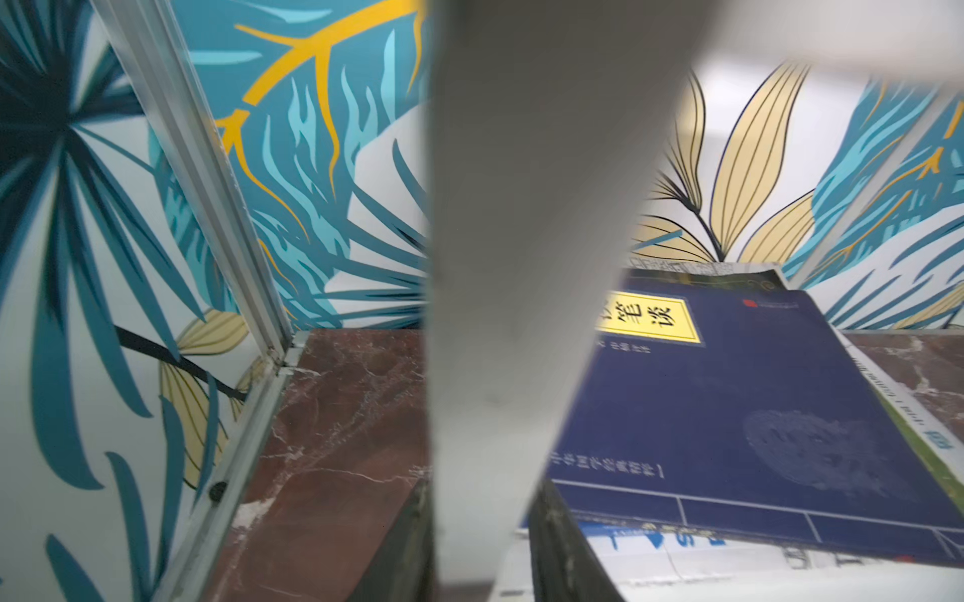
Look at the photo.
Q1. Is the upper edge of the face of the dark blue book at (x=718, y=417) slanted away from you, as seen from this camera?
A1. Yep.

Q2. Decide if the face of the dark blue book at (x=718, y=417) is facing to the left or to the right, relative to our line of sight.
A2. Right.

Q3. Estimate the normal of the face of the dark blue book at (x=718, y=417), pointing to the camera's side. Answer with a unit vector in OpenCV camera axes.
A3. (0.09, -0.68, -0.73)

